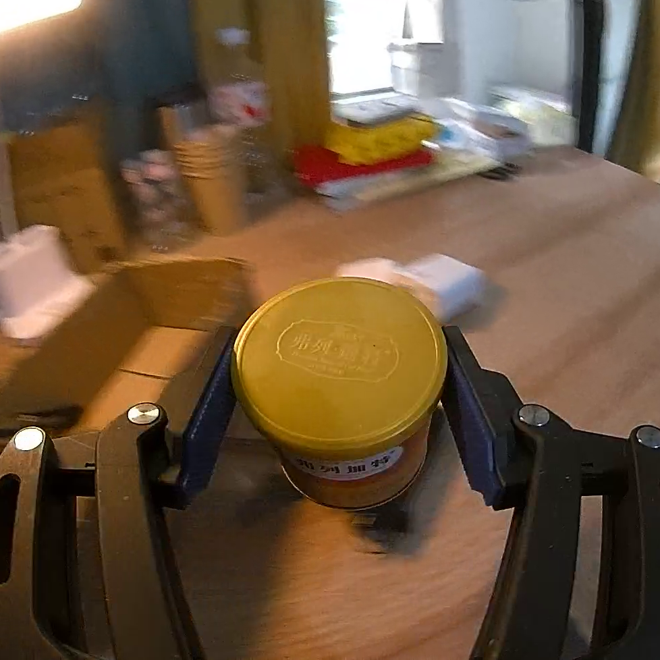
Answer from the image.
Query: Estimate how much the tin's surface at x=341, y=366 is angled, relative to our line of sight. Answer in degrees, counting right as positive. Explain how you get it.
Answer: Normal (right, down, forward): [-0.07, -0.59, -0.81]
Result: -4
